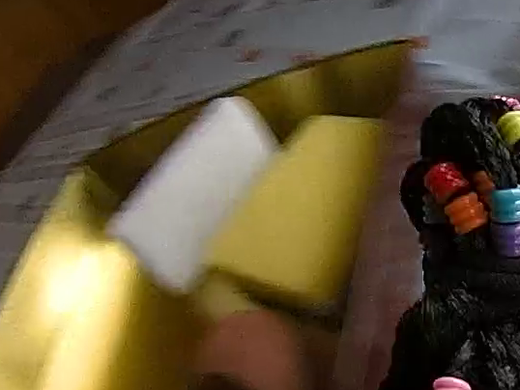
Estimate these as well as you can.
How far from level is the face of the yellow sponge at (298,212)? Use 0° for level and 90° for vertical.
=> 1°
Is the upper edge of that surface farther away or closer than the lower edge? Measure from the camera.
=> farther away
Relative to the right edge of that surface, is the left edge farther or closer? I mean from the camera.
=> farther
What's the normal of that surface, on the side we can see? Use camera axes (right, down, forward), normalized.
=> x=-0.50, y=-0.65, z=-0.57
